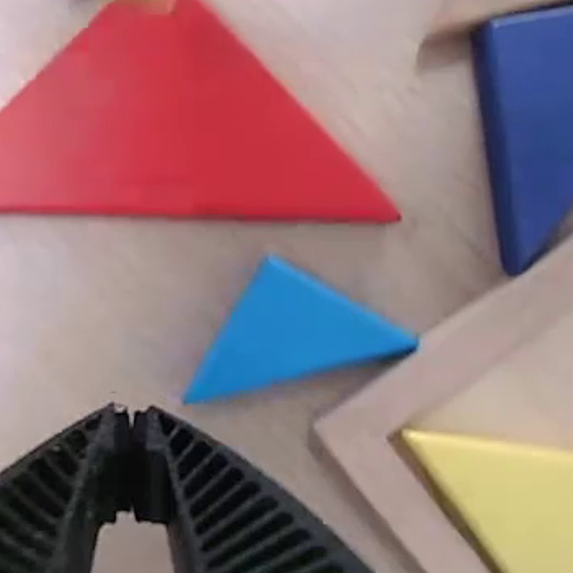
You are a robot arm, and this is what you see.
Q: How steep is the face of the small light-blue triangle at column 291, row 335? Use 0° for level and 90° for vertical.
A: 3°
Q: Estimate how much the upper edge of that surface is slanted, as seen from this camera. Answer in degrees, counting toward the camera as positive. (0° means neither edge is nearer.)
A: 6
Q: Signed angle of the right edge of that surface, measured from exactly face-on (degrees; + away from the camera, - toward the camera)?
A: 4
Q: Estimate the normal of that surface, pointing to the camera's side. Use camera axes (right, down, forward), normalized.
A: (0.07, 0.04, -1.00)
